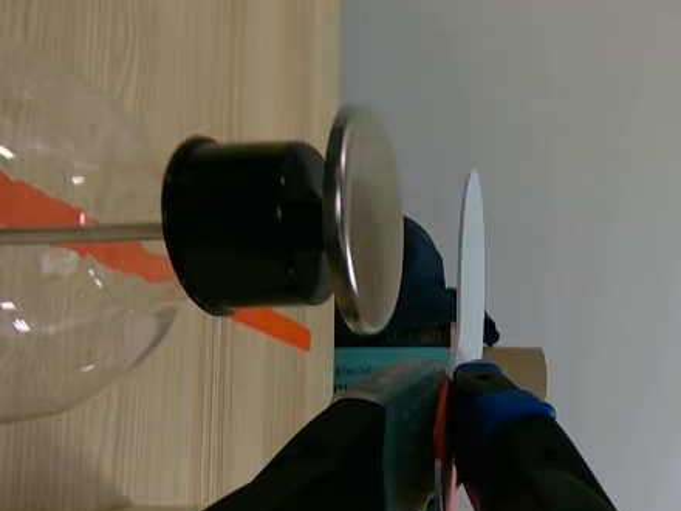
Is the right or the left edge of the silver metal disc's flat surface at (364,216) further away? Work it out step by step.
Normal (right, down, forward): [0.93, -0.05, -0.36]
Result: Right.
